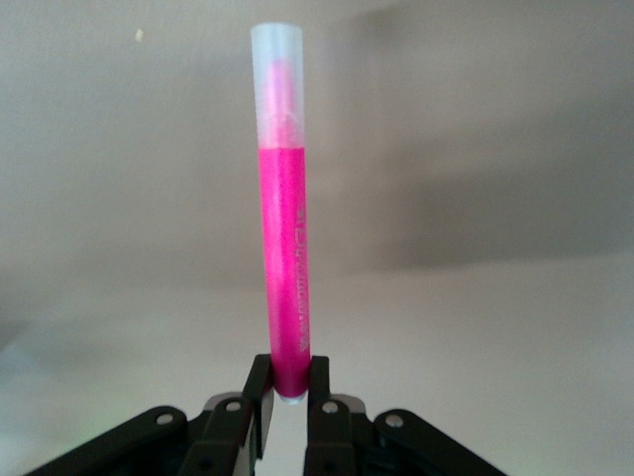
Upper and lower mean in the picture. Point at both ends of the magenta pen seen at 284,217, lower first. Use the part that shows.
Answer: 295,400 and 273,23
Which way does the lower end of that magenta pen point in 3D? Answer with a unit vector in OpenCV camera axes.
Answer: (0.04, 0.97, 0.26)
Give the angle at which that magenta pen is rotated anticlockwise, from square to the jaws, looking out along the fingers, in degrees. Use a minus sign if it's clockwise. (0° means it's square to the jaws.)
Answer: 1
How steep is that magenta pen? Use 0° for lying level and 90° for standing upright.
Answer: 20°
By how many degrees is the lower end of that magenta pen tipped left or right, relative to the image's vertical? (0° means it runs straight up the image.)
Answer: 3° right
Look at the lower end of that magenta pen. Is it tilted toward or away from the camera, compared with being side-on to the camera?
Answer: away from the camera
